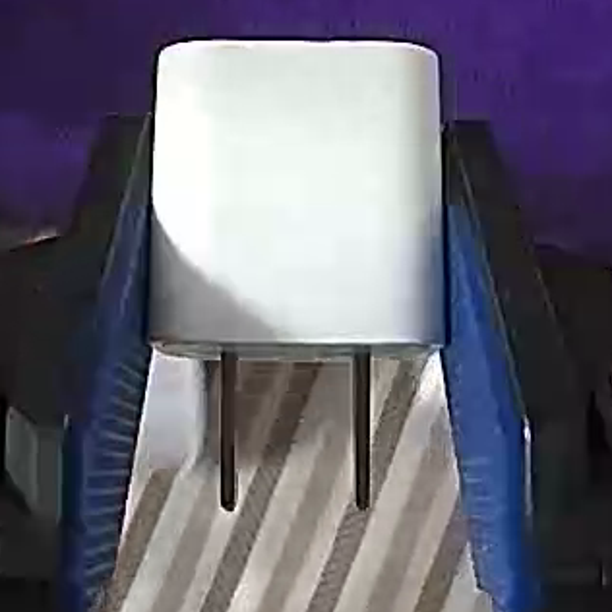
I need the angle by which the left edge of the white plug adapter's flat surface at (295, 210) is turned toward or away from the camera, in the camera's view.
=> Away from the camera by 1°.
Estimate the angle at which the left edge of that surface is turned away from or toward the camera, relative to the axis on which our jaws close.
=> Away from the camera by 1°.
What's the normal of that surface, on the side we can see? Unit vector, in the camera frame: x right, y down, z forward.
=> x=-0.01, y=0.10, z=-1.00
